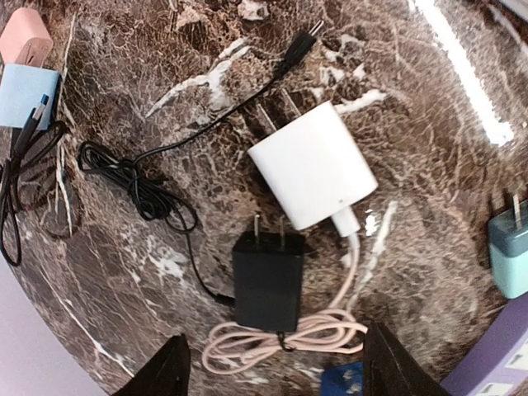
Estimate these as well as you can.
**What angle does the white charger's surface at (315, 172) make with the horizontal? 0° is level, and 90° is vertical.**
0°

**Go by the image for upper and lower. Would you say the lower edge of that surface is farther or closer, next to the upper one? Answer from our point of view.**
farther

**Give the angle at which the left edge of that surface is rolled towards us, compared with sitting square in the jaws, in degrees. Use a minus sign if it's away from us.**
-12

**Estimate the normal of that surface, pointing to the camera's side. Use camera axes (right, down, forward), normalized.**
(-0.20, 0.27, -0.94)

